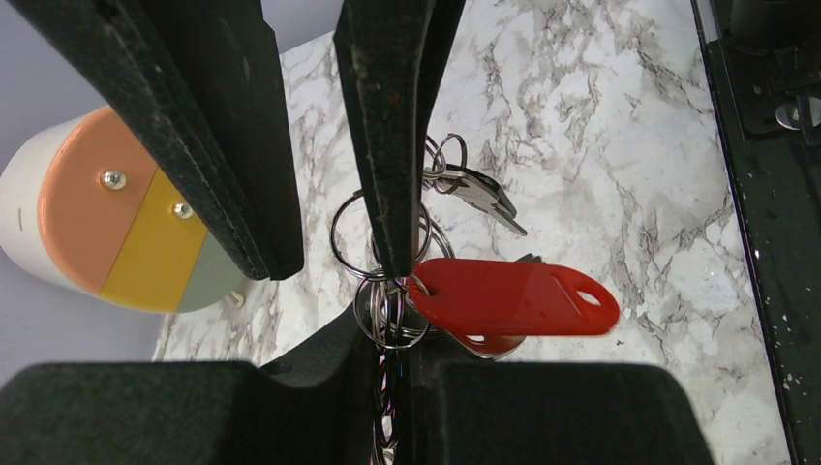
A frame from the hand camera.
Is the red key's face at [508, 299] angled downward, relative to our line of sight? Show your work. Normal (right, down, forward): x=0.01, y=-0.77, z=-0.63
Result: no
